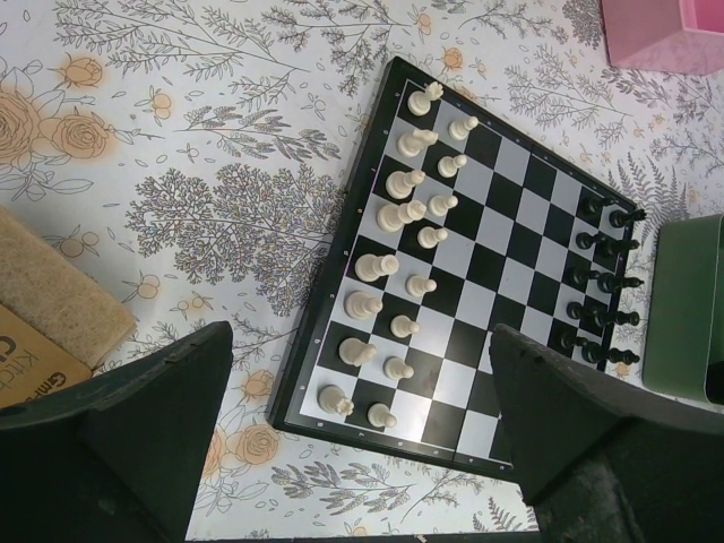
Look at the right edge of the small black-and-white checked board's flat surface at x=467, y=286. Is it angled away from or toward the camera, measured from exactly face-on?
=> away
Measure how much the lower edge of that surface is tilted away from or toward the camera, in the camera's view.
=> toward by 2°
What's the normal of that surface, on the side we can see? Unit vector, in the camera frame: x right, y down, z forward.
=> (0.39, -0.06, -0.92)
